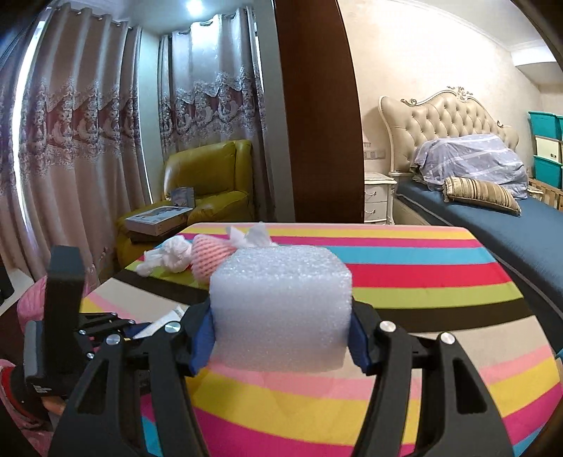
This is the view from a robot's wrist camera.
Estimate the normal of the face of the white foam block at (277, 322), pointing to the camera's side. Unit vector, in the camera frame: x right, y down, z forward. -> [-0.03, 0.01, -1.00]
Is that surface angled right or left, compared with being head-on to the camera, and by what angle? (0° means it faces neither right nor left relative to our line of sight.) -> 3° left
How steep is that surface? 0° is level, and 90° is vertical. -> 68°
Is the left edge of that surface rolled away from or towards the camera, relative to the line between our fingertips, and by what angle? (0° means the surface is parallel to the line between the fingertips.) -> 2° away
